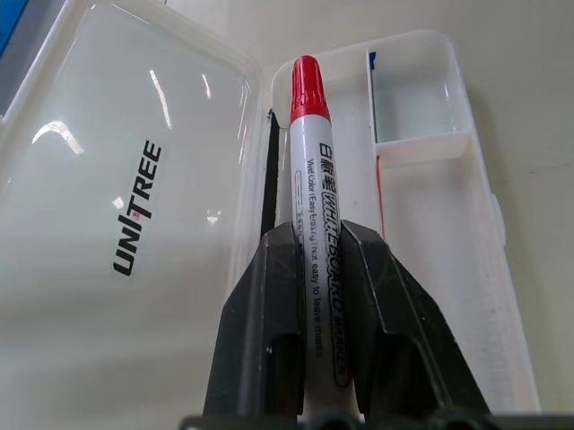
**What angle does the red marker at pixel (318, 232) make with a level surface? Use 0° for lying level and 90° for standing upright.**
2 degrees

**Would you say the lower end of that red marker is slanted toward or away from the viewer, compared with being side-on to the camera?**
Toward

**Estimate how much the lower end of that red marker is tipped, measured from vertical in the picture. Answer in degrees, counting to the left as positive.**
-4

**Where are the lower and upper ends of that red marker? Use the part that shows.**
(332, 416) and (305, 55)

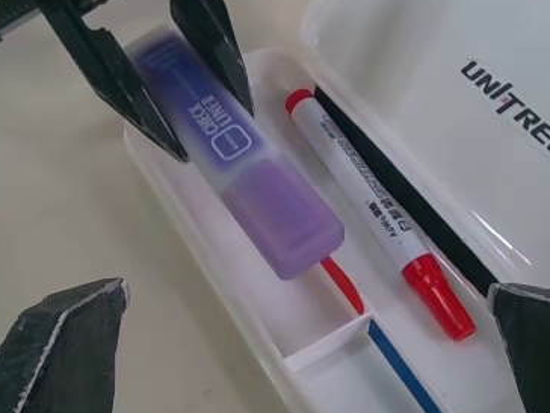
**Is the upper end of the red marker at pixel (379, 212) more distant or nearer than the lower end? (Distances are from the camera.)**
More distant

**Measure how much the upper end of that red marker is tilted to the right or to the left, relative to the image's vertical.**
Left by 35 degrees

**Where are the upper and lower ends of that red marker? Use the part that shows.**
(294, 92) and (467, 336)

